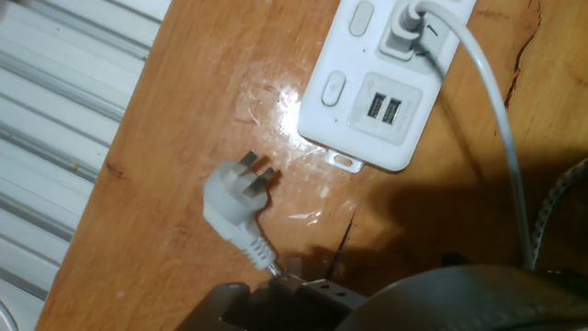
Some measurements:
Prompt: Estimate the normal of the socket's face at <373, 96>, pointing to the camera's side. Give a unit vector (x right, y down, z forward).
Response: [-0.11, 0.02, -0.99]

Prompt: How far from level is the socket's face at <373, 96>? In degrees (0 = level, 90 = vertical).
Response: 1°

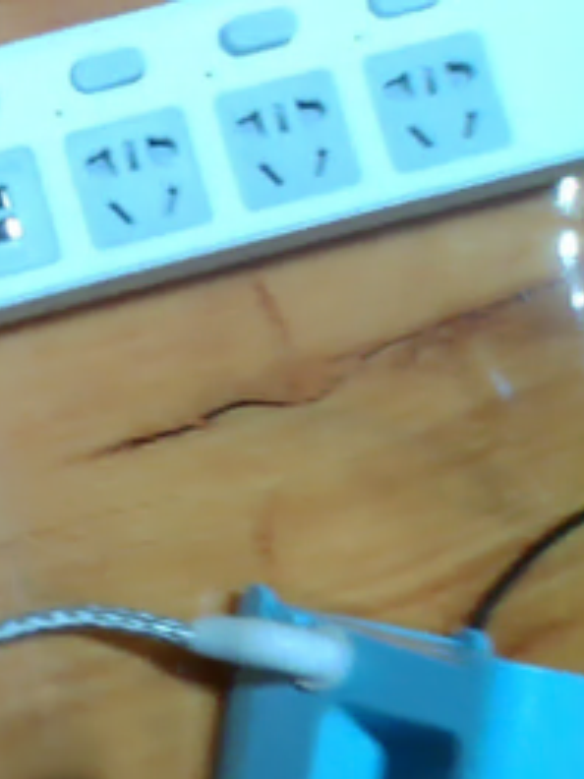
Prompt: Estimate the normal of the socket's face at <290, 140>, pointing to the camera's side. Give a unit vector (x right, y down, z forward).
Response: [0.40, -0.15, -0.90]

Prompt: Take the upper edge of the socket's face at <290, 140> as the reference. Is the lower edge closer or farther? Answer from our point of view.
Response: Closer

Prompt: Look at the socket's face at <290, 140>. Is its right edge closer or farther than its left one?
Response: Farther

